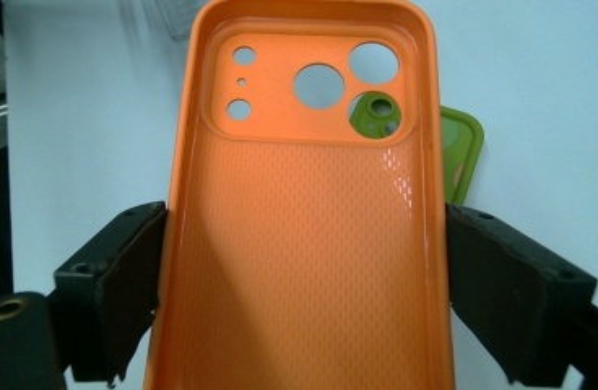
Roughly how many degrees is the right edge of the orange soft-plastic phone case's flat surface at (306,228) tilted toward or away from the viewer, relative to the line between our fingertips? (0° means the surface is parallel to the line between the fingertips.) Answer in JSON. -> {"direction": "toward", "degrees": 3}
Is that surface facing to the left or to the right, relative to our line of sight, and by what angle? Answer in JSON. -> {"direction": "right", "degrees": 4}
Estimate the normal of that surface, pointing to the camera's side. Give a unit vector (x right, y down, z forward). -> (0.05, -0.23, -0.97)
